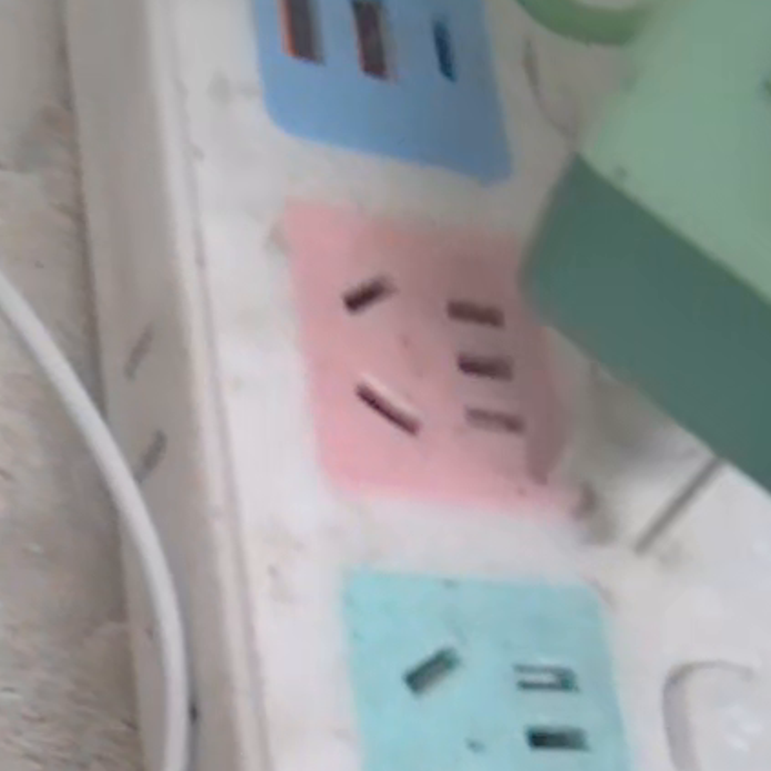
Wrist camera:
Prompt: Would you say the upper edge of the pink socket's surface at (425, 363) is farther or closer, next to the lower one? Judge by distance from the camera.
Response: Farther.

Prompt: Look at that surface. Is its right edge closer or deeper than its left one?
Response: Deeper.

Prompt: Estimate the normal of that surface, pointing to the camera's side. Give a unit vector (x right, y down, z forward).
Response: [0.49, -0.53, -0.69]

